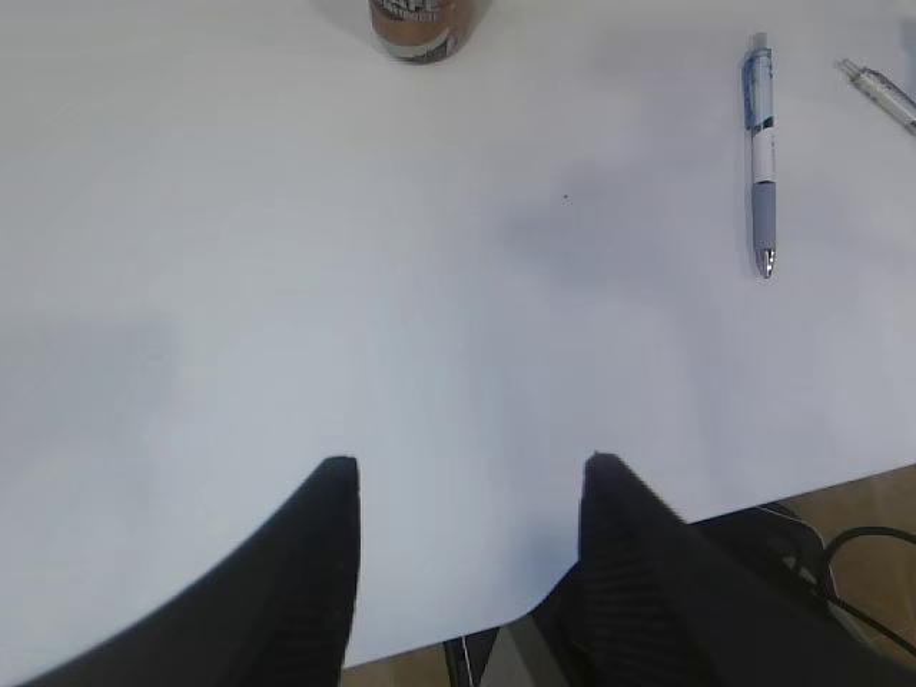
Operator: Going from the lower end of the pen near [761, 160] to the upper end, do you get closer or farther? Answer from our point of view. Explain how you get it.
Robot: Ends: upper [757, 33]; lower [766, 278]
Axis, lower to upper (right, down, forward): (0.03, -0.99, 0.14)
Result: Farther.
